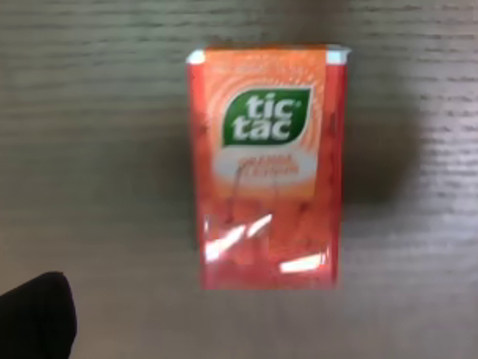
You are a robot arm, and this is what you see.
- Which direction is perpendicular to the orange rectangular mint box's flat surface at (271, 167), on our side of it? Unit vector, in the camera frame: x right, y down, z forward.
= x=-0.07, y=0.36, z=-0.93
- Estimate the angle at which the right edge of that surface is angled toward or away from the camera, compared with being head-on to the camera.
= Toward by 1°.
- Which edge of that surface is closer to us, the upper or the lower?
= Upper.
